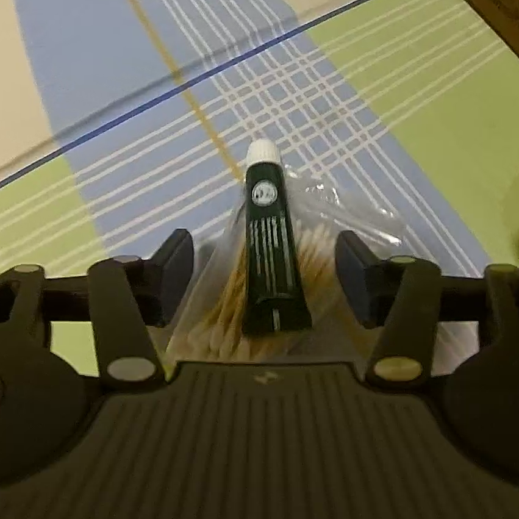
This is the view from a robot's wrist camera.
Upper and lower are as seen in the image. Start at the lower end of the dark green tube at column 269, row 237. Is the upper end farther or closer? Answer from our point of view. farther
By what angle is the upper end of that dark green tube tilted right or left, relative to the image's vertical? 4° left
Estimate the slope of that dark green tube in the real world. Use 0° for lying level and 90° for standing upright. 15°
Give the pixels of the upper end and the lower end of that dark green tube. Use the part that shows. column 263, row 138 and column 275, row 335
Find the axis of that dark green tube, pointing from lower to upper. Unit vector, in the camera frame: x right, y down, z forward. x=-0.04, y=-0.90, z=0.43
